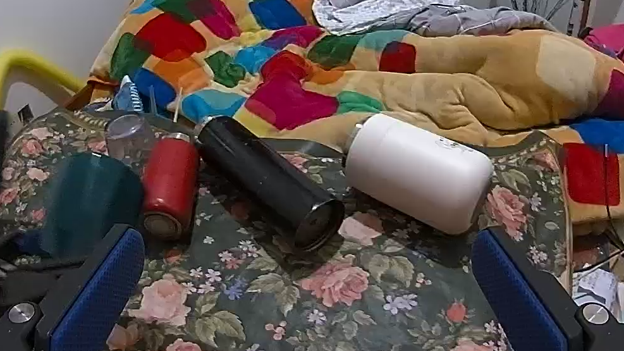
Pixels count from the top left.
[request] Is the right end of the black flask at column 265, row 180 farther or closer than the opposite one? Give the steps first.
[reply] Ends: right column 331, row 238; left column 200, row 121
Axis, left to right (right, down, forward): x=0.65, y=0.50, z=-0.57
Result: closer
